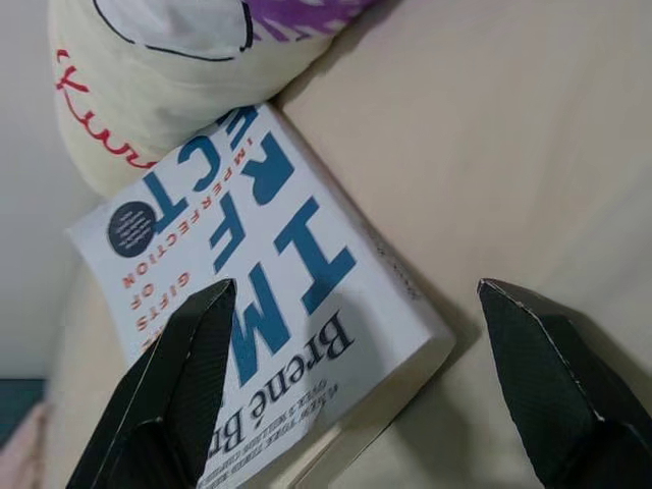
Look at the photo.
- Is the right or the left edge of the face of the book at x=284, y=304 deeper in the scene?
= left
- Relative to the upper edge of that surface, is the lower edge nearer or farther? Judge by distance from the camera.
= nearer
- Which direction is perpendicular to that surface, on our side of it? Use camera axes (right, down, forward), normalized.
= x=-0.69, y=-0.35, z=-0.63
